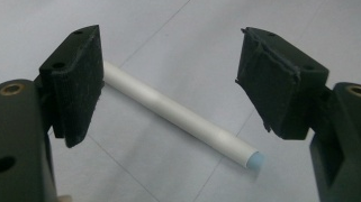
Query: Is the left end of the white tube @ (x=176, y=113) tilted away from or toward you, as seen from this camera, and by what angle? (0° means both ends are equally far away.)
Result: 9° away
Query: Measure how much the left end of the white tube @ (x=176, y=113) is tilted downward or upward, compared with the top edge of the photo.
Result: 30° up
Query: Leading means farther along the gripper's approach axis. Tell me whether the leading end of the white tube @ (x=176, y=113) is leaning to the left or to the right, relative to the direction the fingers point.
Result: Left
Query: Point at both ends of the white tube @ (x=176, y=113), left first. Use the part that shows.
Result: (x=100, y=69) and (x=261, y=163)
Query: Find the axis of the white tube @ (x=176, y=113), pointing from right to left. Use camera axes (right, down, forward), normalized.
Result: [-0.87, -0.48, 0.15]
